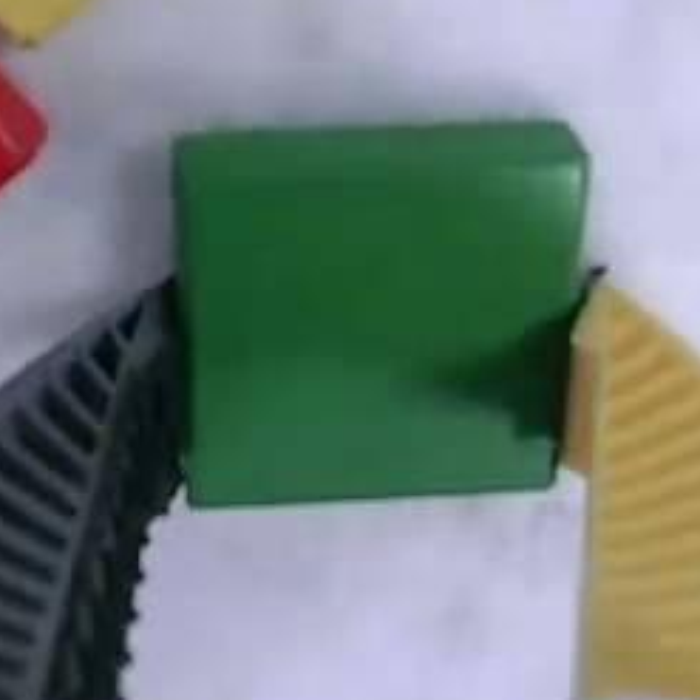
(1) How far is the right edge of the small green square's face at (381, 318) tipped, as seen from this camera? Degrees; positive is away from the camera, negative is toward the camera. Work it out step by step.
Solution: Normal (right, down, forward): [0.07, 0.56, -0.82]
Result: 6
